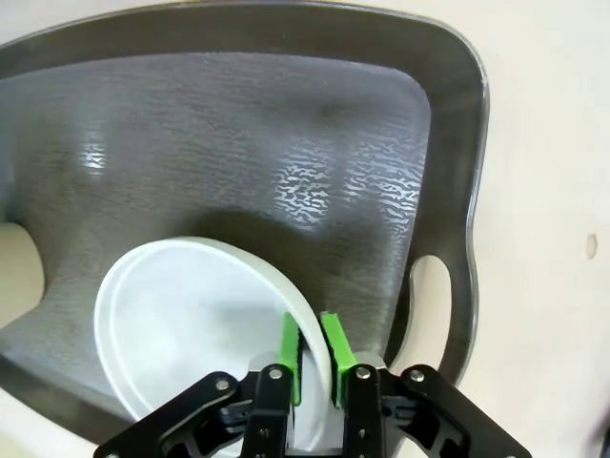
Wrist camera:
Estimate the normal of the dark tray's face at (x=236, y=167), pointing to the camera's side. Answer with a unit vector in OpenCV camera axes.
x=-0.11, y=0.21, z=-0.97

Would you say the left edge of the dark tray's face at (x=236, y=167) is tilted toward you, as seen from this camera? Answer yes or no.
no

